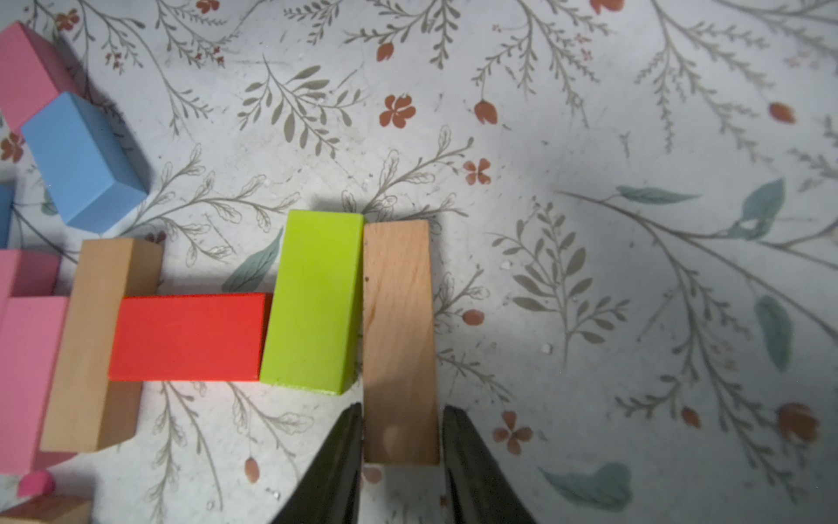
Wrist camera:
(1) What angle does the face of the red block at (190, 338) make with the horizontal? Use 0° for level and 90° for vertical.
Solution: 1 degree
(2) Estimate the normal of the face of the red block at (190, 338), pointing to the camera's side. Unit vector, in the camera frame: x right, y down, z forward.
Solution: (-0.07, -0.19, -0.98)
